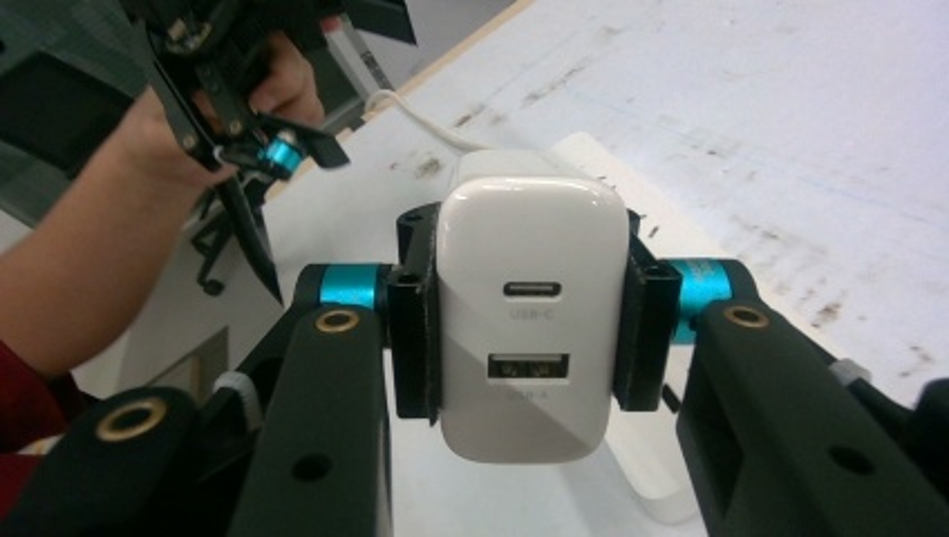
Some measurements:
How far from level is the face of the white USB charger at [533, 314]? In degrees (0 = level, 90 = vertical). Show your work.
Normal (right, down, forward): (-0.03, 0.28, -0.96)
Up: (-0.45, -0.61, -0.65)
Result: 62 degrees

